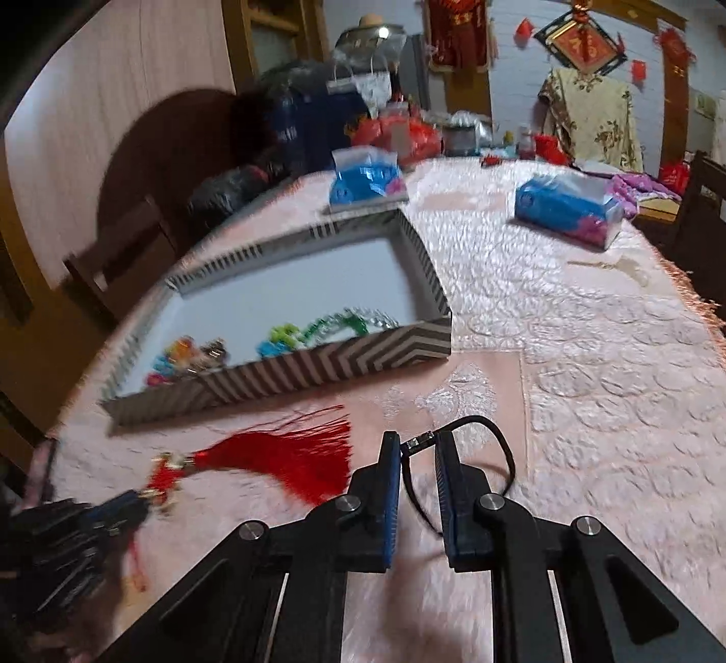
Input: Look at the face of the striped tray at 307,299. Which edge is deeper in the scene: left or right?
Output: left
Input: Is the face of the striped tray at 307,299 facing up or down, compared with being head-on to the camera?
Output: up
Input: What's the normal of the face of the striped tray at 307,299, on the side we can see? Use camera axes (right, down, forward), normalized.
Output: [-0.22, -0.74, -0.63]
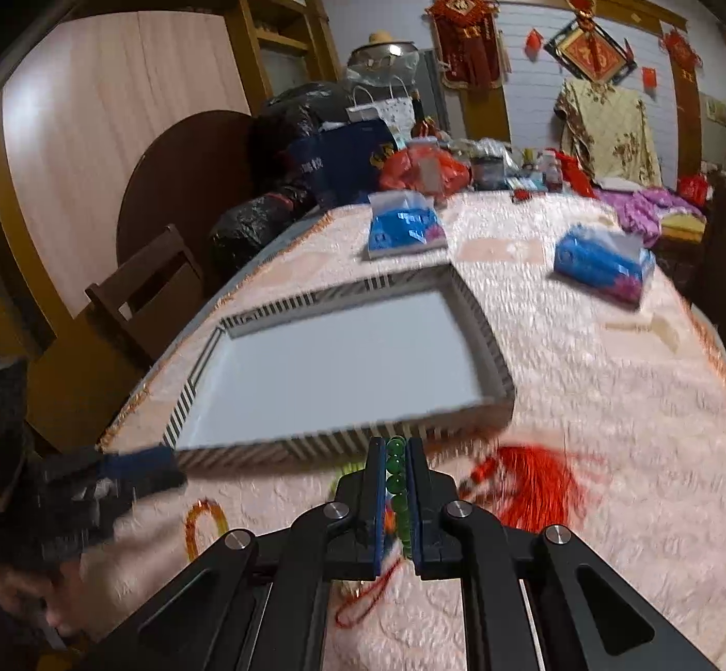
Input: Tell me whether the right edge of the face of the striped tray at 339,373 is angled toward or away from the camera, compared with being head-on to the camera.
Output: toward
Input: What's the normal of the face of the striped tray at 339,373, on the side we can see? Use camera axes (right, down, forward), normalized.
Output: [-0.26, -0.76, -0.60]
